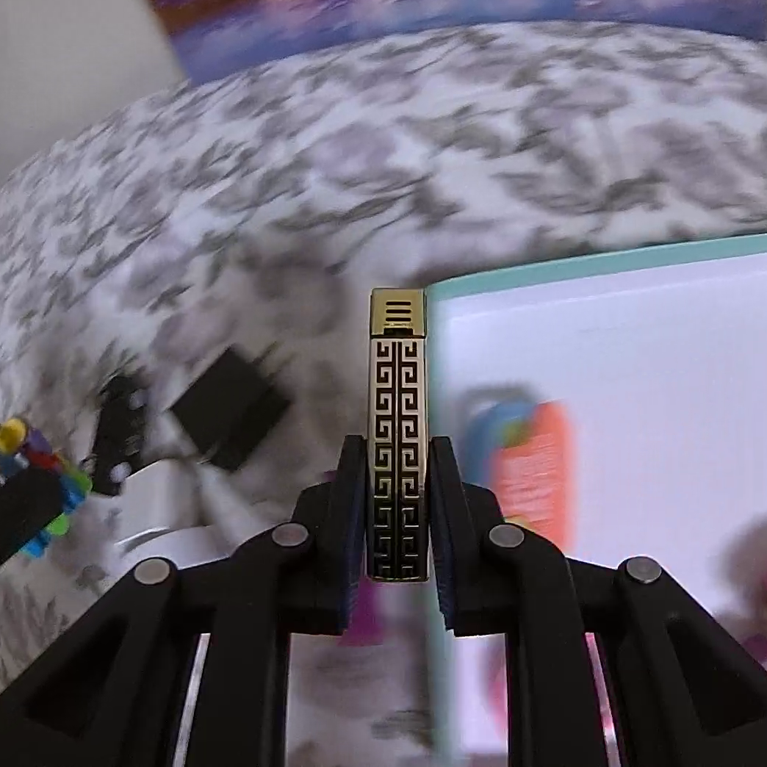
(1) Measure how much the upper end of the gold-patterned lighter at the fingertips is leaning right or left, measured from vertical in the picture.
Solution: Right by 1°.
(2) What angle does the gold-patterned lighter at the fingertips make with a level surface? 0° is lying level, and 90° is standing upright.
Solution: 3°.
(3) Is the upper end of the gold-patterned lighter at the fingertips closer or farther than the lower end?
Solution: Farther.
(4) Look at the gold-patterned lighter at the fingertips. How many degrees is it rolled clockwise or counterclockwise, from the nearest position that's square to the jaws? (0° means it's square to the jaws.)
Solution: Clockwise by 2°.
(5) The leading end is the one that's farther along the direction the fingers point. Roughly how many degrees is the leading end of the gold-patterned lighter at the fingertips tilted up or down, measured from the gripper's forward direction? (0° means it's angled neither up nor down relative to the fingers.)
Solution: Up by 54°.
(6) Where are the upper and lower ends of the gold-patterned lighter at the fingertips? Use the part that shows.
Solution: 401,289 and 395,581
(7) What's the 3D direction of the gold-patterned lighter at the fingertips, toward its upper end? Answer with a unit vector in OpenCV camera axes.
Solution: x=0.03, y=-0.97, z=0.24
